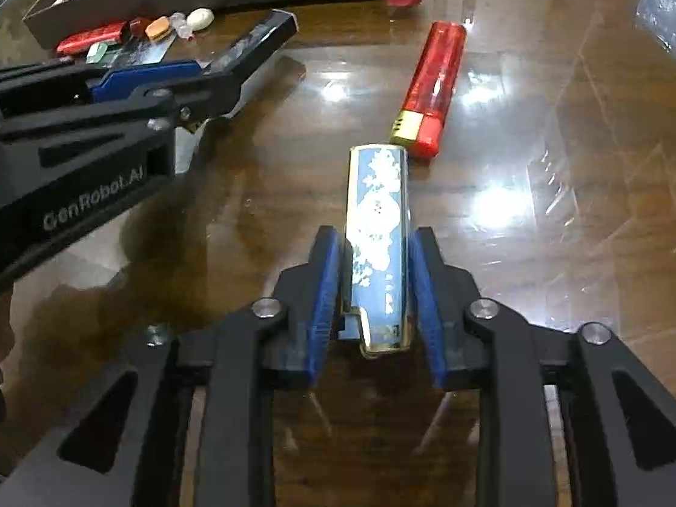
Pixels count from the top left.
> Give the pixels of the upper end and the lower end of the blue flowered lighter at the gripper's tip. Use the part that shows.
381,144 and 371,356
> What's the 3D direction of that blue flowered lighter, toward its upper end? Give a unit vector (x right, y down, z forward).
(0.10, -0.93, 0.35)
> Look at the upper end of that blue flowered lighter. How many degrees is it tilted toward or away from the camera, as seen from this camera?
away by 23°
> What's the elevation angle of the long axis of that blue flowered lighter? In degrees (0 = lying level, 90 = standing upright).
4°
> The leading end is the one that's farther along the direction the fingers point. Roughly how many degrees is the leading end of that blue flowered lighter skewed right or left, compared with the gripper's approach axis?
right by 4°
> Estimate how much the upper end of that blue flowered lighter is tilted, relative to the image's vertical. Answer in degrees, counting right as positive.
3
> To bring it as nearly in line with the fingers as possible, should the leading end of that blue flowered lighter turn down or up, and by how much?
turn it down by 37°
